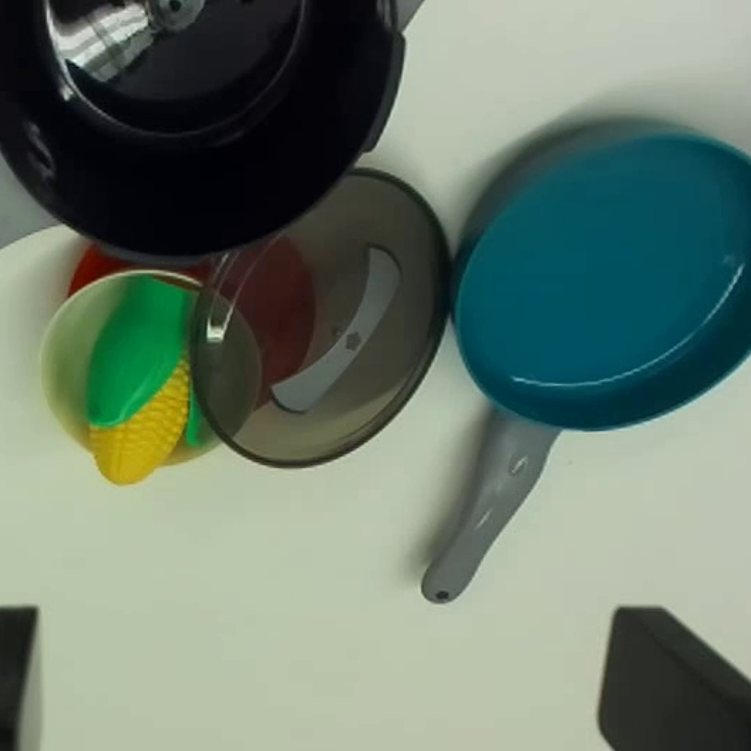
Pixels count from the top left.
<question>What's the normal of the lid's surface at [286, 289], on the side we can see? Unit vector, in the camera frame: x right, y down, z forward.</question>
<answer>[0.63, 0.25, -0.73]</answer>
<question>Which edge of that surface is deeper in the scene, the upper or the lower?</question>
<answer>lower</answer>
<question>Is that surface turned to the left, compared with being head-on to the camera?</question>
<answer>no</answer>
